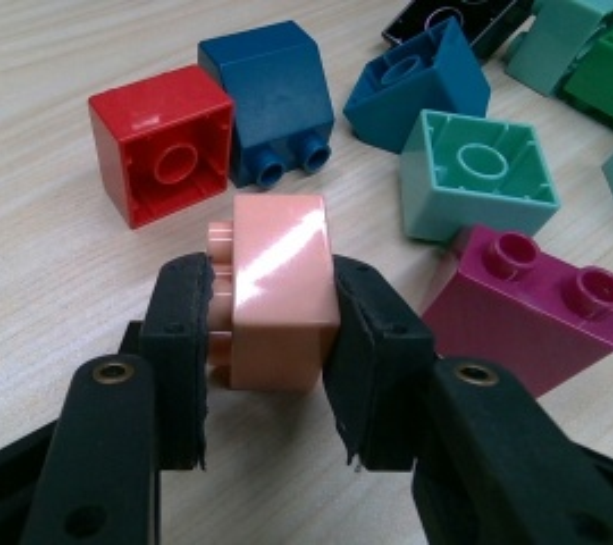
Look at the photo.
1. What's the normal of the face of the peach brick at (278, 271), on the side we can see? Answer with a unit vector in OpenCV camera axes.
x=0.14, y=-0.62, z=-0.78
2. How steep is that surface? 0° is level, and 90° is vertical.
4°
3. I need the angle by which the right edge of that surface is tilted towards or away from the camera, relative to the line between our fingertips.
0°
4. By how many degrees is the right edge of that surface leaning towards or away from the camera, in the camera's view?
away from the camera by 7°
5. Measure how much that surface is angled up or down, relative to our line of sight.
up by 38°
